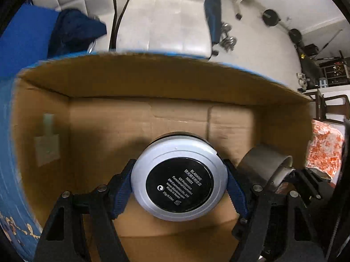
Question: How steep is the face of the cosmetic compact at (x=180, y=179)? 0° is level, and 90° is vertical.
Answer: 12 degrees

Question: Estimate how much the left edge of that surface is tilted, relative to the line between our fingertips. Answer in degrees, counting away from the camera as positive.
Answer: -2

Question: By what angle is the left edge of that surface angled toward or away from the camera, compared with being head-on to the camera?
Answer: 4 degrees toward

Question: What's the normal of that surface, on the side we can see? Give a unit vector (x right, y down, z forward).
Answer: [0.02, 0.06, -1.00]

